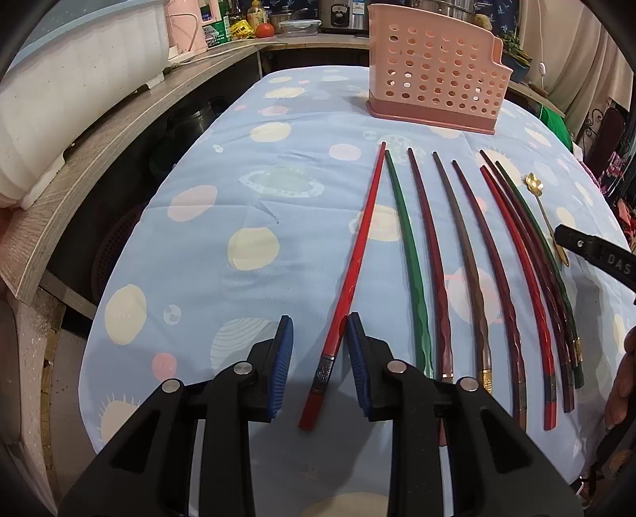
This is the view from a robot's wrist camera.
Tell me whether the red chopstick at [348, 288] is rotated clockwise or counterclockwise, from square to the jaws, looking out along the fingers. CW
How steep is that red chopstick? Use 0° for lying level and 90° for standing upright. 0°
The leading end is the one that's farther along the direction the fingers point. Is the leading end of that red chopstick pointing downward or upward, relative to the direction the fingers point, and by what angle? 44° up
